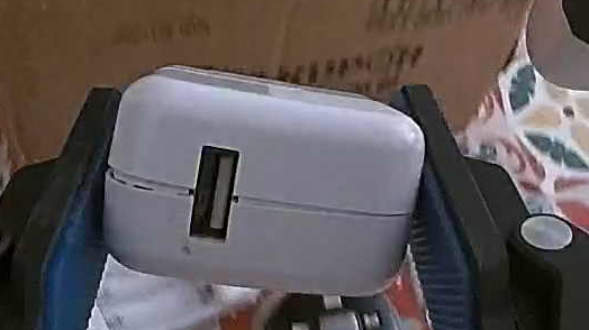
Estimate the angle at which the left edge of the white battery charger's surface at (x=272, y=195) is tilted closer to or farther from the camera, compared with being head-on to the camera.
5 degrees closer to the camera
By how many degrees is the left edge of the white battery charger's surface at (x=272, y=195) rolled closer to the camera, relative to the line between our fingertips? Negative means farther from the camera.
3
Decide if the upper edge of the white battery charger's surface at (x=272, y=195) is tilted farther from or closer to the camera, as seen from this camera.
closer to the camera
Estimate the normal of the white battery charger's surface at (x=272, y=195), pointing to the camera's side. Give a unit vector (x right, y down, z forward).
(0.12, 0.21, -0.97)
